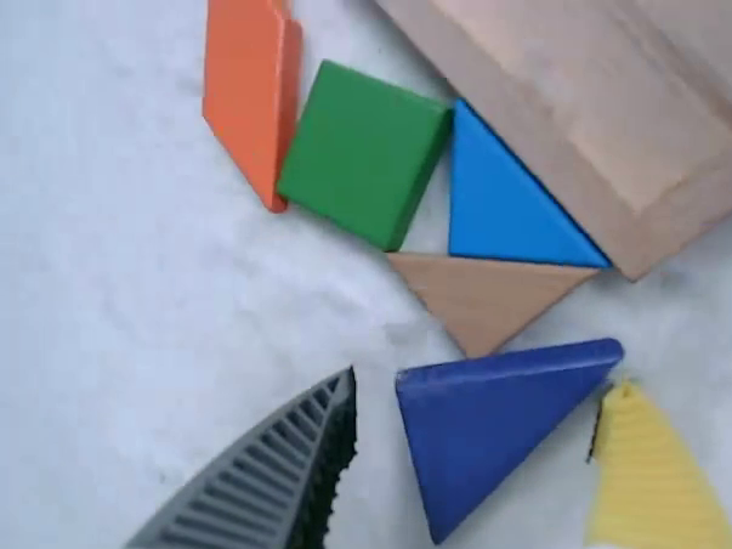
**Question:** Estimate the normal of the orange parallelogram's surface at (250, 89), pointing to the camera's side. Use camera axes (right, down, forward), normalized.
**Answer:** [-0.53, 0.12, -0.84]

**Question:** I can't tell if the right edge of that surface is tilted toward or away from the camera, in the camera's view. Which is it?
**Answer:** toward

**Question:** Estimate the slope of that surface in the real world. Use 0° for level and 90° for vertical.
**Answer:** 9 degrees

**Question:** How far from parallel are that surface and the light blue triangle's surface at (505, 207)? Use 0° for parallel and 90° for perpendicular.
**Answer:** 9 degrees

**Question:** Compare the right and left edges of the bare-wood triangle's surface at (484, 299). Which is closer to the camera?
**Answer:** right

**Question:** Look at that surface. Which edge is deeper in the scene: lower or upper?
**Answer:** lower

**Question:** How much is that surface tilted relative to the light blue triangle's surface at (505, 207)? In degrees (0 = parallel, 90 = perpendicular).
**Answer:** 7 degrees

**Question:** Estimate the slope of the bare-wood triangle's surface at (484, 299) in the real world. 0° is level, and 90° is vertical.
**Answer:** 5 degrees

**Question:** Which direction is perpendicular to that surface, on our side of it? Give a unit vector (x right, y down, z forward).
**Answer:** [-0.46, 0.18, -0.87]

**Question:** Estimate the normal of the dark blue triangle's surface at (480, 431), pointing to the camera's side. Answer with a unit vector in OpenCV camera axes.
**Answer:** [-0.17, 0.19, -0.97]

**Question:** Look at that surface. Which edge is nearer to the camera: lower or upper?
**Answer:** upper

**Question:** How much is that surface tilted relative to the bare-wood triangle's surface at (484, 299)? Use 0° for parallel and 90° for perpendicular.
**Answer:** 17 degrees

